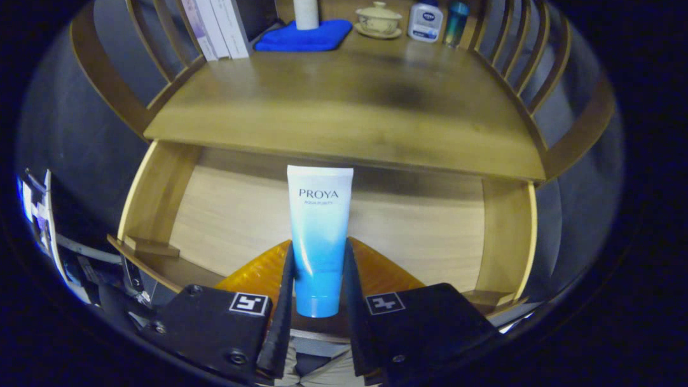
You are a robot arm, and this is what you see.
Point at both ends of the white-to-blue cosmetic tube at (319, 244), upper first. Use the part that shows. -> (321, 166) and (317, 318)
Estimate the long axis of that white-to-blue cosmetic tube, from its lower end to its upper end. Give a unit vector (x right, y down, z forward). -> x=0.03, y=-0.99, z=-0.12
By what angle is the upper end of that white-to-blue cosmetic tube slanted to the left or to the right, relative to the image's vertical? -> 2° right.
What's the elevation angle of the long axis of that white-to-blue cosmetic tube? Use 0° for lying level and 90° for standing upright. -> 26°.
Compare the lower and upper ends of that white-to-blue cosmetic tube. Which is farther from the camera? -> Lower.
